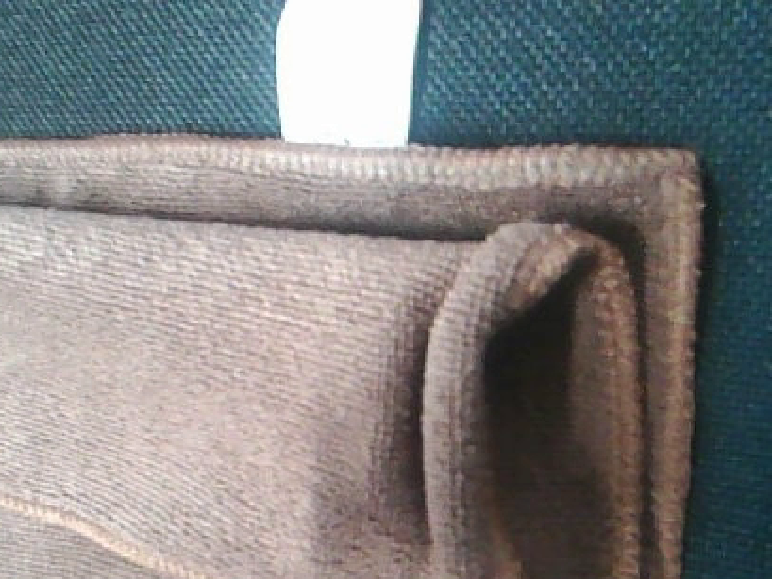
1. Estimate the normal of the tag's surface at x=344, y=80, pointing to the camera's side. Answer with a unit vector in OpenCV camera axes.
(-0.48, 0.04, -0.88)
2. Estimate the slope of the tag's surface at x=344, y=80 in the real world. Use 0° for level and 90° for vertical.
3°
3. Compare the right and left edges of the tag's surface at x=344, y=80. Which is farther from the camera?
Left
